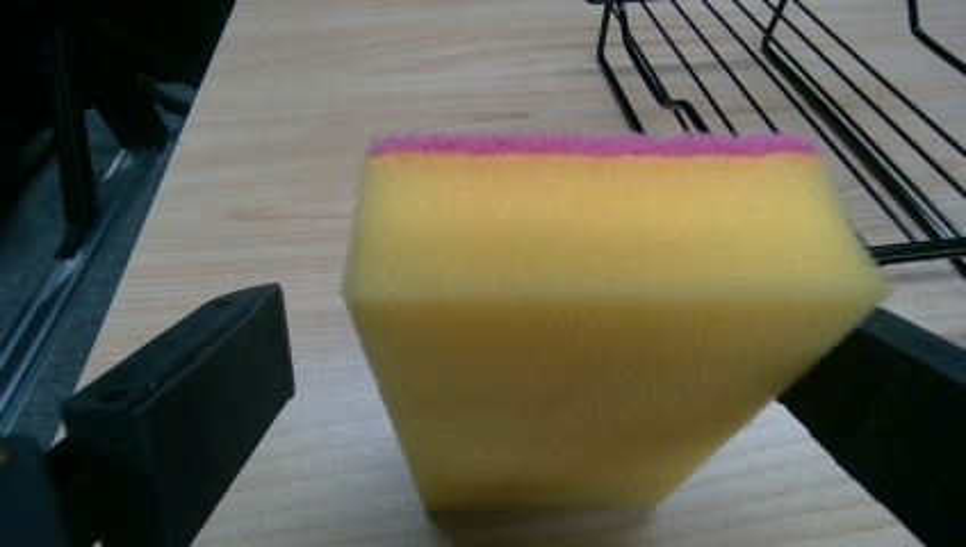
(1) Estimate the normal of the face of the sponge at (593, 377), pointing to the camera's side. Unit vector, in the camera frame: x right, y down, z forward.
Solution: (0.04, 0.78, -0.62)
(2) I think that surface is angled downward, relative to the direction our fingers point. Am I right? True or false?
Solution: True
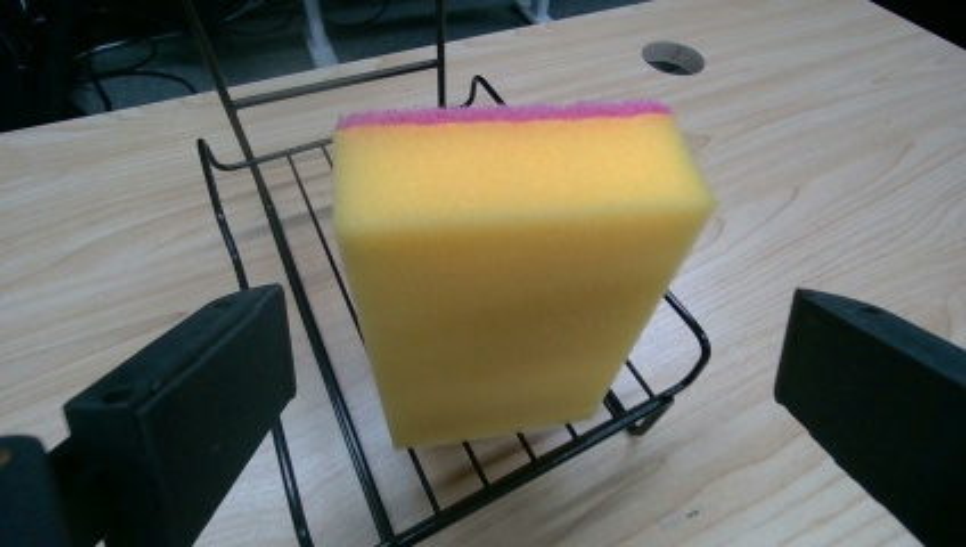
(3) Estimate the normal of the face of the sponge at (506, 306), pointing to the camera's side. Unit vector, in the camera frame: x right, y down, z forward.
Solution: (0.17, 0.78, -0.60)
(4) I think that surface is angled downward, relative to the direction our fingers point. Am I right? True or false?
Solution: True
